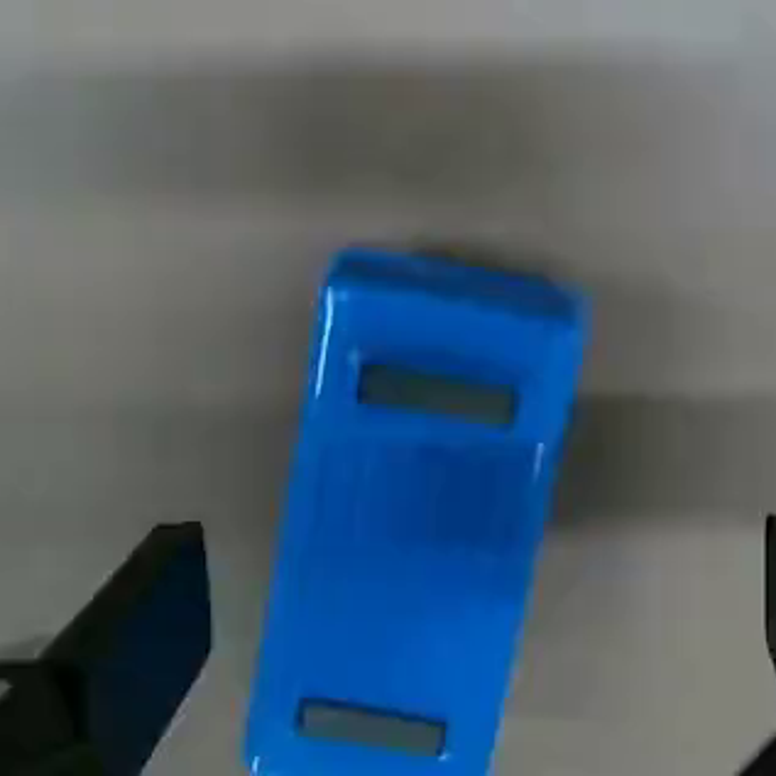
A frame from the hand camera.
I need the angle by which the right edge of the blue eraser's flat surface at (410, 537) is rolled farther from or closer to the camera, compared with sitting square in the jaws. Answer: 2° farther from the camera
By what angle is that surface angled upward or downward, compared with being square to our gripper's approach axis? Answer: 2° downward
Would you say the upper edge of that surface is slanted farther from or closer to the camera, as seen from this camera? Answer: closer to the camera
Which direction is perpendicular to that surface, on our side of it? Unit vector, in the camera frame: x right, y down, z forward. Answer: x=-0.13, y=0.35, z=-0.93
